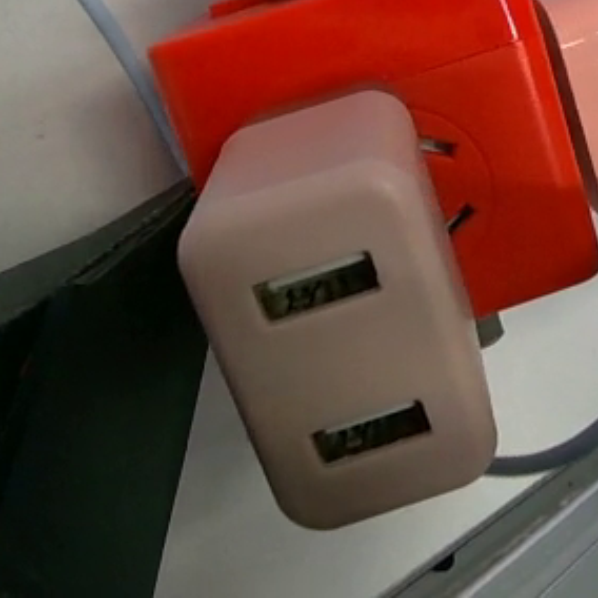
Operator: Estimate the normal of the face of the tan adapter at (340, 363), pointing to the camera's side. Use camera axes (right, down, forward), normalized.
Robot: x=-0.08, y=0.49, z=-0.87
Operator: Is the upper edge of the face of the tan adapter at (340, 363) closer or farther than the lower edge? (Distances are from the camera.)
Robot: Closer.
